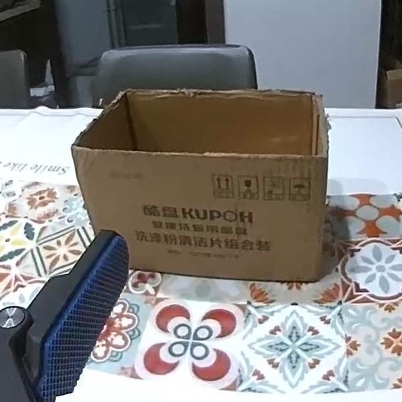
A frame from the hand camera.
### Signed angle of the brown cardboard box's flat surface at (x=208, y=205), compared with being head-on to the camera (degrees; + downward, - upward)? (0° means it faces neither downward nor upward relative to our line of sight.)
39

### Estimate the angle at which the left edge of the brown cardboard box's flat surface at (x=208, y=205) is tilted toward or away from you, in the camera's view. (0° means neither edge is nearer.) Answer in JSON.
{"direction": "away", "degrees": 15}

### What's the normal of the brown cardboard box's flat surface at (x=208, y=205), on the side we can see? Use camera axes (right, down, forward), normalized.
[-0.22, 0.60, -0.77]

